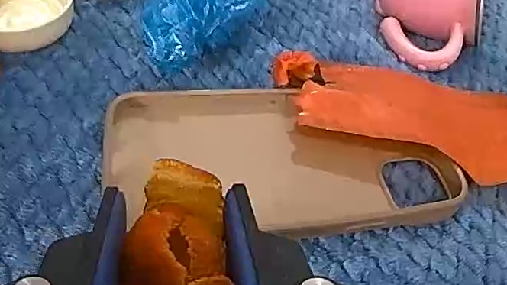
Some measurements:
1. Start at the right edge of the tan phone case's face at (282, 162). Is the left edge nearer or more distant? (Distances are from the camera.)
nearer
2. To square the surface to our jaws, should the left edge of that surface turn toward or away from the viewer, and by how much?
turn it 2 degrees away from the viewer
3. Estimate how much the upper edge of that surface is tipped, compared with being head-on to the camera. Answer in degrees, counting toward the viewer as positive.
-41
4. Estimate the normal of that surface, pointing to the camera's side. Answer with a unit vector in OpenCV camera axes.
[0.17, -0.67, -0.72]
